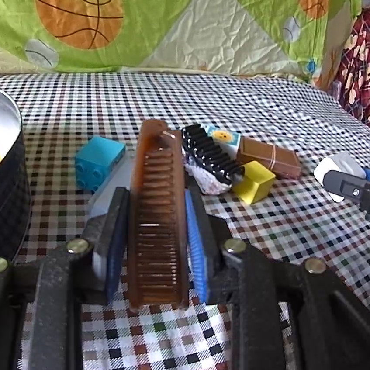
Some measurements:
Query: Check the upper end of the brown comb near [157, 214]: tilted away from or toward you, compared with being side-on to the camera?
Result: Away.
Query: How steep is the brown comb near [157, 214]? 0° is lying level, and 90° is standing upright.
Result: 21 deg.
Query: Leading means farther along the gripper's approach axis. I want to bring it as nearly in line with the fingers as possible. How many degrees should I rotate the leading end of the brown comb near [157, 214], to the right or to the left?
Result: Turn it left by 1 deg.
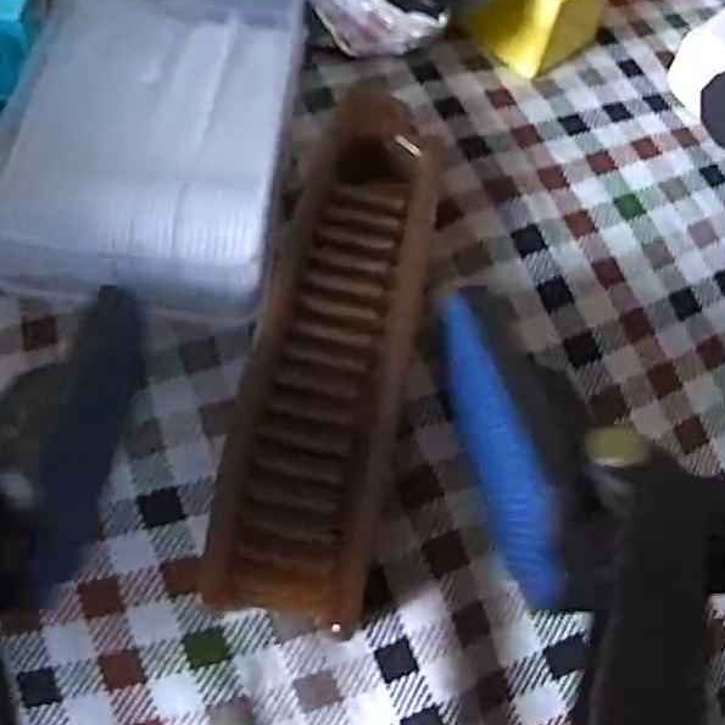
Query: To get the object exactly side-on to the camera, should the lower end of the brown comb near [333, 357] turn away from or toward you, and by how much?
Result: Turn it away from me by 27 deg.
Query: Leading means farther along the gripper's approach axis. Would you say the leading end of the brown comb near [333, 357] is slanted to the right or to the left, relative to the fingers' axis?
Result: Right.
